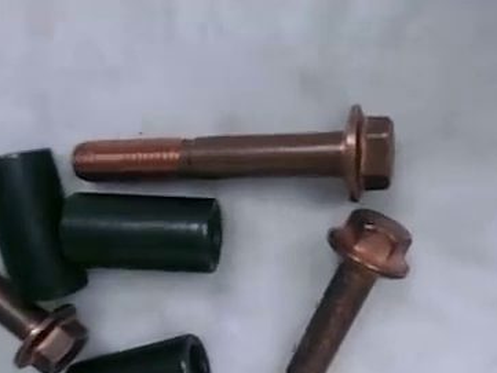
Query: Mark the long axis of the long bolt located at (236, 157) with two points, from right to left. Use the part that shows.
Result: (394, 153) and (71, 162)
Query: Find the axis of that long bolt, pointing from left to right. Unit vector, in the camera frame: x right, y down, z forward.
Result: x=0.95, y=-0.02, z=-0.30
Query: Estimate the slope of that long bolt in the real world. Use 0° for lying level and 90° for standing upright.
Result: 9 degrees
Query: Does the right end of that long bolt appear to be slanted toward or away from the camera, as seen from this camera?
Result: toward the camera
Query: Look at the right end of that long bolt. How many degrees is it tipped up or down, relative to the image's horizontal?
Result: 2 degrees up
